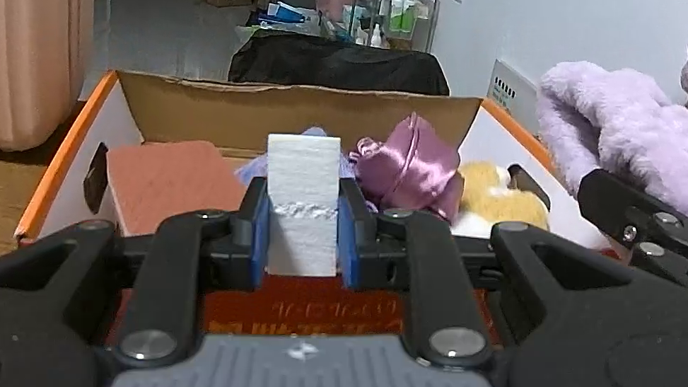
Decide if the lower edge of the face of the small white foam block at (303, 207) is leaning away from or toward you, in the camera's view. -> Away
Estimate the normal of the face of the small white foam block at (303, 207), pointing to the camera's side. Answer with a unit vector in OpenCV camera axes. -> x=0.07, y=0.16, z=-0.98
